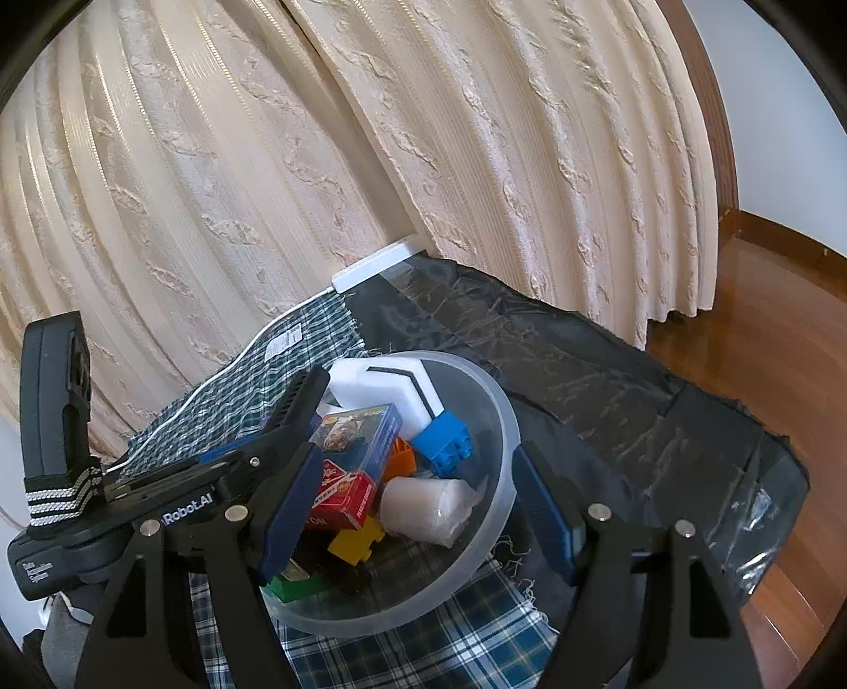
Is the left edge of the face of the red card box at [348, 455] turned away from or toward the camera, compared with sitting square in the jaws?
away
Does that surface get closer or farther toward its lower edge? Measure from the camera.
closer
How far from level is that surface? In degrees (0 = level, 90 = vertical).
10 deg
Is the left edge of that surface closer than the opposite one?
nope
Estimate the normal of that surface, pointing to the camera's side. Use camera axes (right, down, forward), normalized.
[-0.33, -0.86, -0.39]
